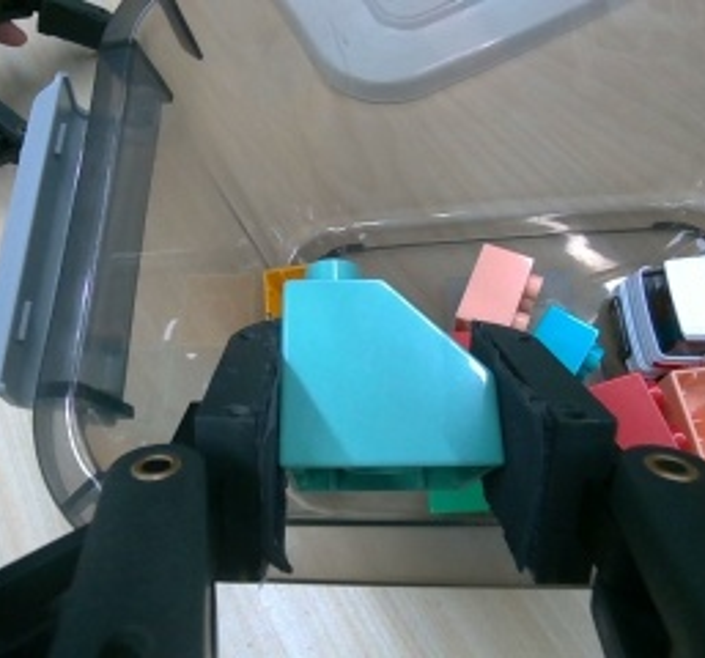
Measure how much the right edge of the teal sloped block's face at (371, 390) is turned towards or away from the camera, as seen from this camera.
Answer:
2° away
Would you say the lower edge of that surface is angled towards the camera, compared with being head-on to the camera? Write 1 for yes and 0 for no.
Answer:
1
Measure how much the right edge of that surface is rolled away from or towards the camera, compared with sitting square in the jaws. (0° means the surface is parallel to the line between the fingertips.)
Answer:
2° towards
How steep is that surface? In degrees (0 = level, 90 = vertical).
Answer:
8°
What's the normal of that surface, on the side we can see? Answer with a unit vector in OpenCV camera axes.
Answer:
x=0.00, y=-0.42, z=-0.91
